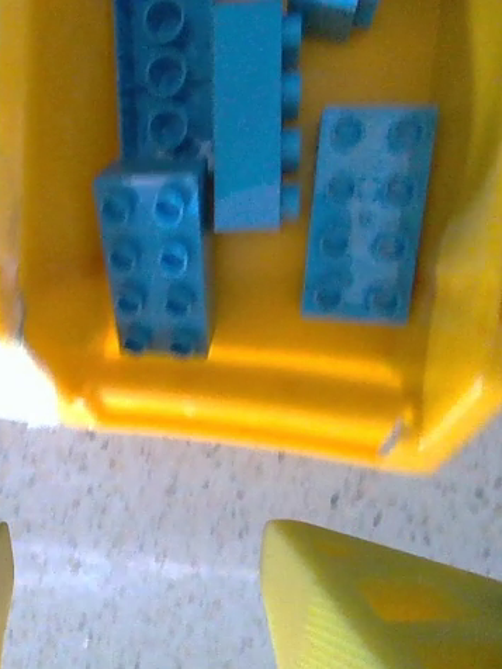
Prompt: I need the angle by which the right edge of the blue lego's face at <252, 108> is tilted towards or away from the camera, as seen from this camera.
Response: 4° towards

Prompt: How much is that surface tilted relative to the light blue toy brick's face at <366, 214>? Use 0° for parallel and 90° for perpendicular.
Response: 6°

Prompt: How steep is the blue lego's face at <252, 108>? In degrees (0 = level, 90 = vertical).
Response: 4°

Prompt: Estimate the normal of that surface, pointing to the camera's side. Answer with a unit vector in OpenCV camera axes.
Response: (-0.07, 0.24, -0.97)

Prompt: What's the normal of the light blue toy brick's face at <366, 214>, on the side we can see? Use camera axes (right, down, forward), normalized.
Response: (-0.15, 0.17, -0.97)

